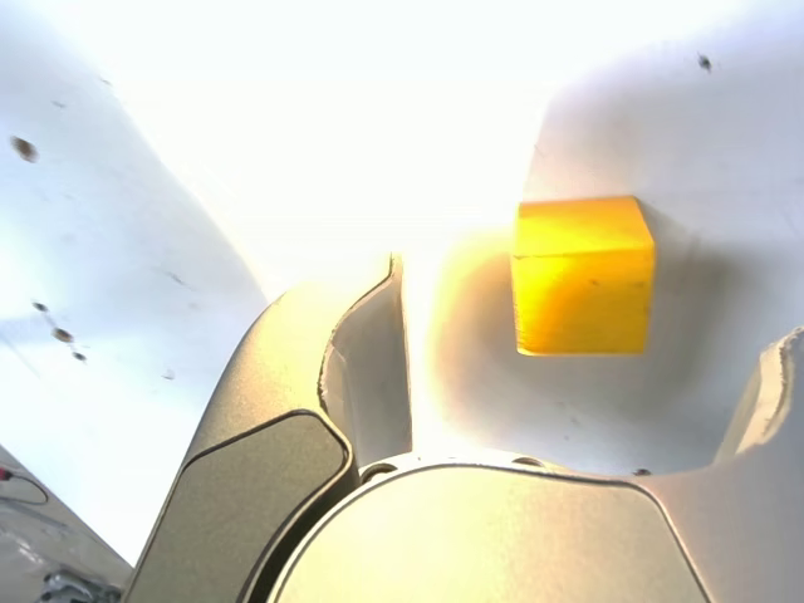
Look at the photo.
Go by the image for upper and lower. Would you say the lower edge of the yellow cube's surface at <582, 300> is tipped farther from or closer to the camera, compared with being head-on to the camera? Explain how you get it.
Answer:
Normal (right, down, forward): (-0.22, 0.53, -0.82)
Result: farther from the camera
